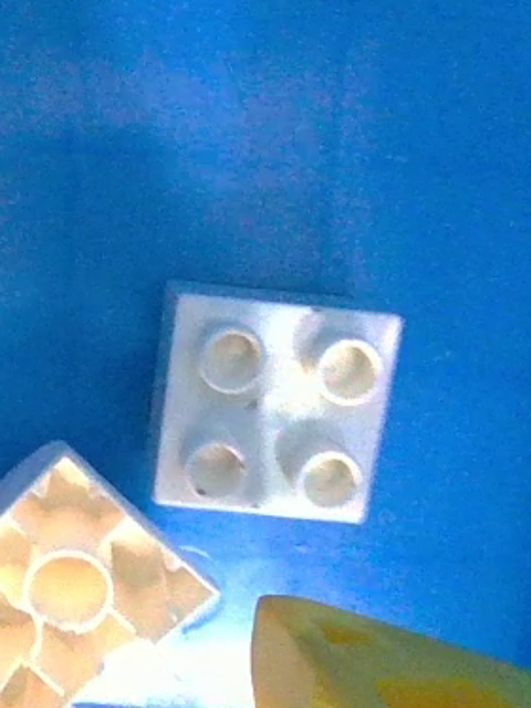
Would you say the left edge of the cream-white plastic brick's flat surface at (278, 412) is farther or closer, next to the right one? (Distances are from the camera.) Closer.
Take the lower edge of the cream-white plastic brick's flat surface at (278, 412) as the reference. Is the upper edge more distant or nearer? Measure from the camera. Nearer.
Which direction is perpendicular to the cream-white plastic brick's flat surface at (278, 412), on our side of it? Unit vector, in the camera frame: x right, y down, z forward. [0.20, 0.16, -0.97]
